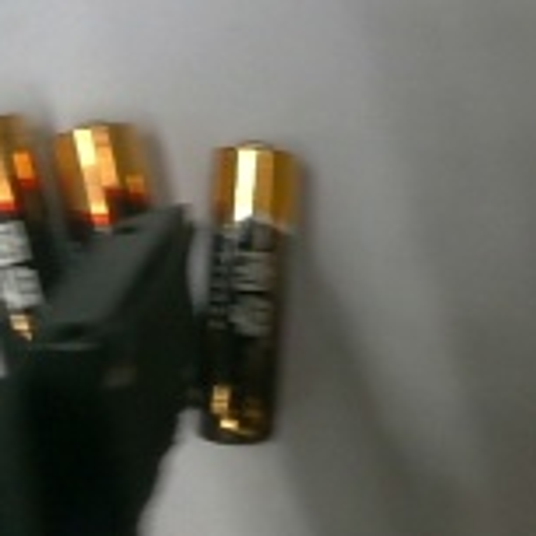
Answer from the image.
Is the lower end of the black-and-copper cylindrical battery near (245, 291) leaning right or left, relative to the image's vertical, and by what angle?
Left by 5°
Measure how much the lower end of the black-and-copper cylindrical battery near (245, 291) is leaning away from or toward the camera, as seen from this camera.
Away by 5°
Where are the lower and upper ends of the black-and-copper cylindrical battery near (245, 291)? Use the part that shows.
(231, 443) and (259, 144)
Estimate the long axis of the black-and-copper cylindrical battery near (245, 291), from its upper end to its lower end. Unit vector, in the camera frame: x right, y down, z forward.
x=-0.09, y=1.00, z=0.04
